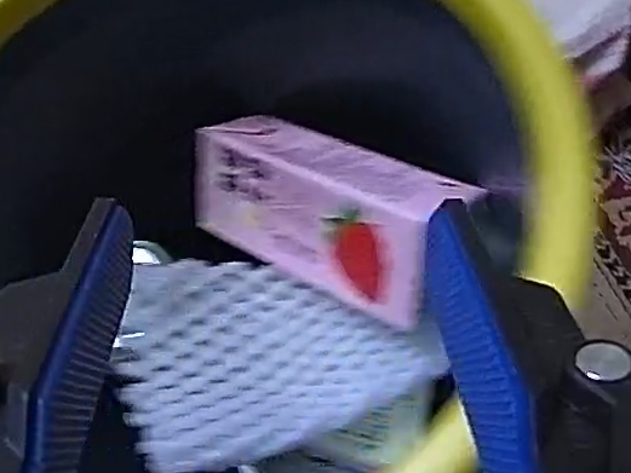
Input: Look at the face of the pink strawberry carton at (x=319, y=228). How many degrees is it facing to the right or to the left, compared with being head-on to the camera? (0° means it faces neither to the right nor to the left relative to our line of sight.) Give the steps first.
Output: Normal (right, down, forward): (-0.68, 0.30, -0.67)
Result: 45 degrees to the left
